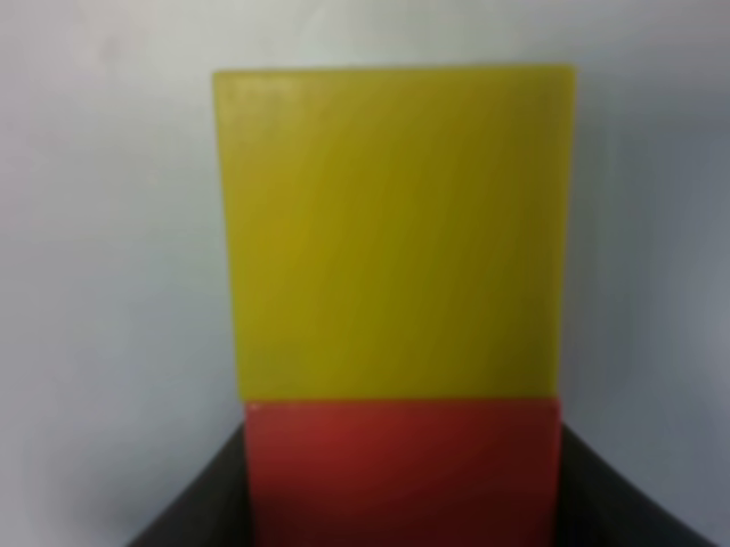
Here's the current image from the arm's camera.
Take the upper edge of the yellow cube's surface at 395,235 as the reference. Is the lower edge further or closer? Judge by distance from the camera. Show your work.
Normal (right, down, forward): x=-0.01, y=0.27, z=-0.96
Result: Further.
